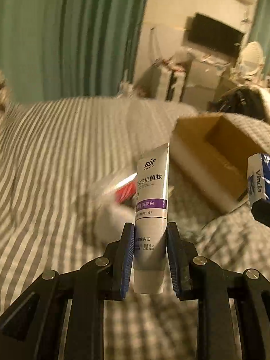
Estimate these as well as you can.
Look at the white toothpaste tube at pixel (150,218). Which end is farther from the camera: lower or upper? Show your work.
Ends: upper (153,142); lower (147,293)
Axis, lower to upper (right, down, forward): [0.07, -0.94, 0.34]
Result: The upper end.
